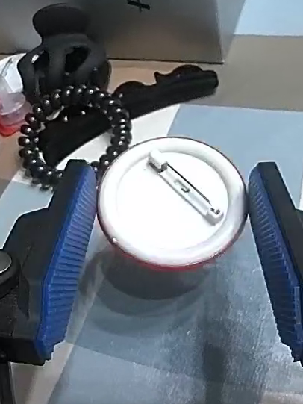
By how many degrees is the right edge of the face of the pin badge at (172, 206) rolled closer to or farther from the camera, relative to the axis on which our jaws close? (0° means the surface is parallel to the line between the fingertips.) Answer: Farther by 1 deg.
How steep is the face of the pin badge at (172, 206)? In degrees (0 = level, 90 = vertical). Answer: 18 deg.
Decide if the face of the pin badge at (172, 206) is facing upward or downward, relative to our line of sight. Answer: Up.
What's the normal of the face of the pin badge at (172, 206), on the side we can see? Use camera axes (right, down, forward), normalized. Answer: (-0.02, -0.38, -0.92)
